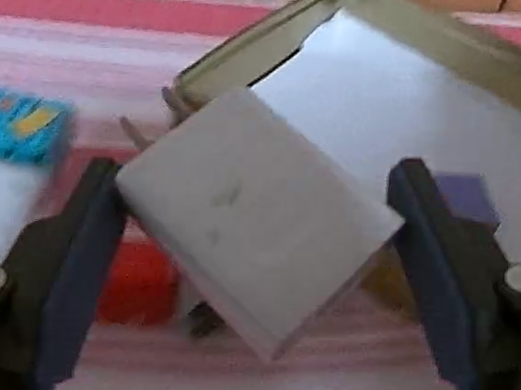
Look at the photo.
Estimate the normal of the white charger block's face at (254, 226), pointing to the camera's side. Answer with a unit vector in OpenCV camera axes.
[-0.06, -0.44, -0.90]
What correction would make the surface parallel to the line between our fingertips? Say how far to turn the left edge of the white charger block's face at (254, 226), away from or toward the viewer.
Turn it 4 degrees toward the viewer
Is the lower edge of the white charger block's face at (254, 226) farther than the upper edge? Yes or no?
No
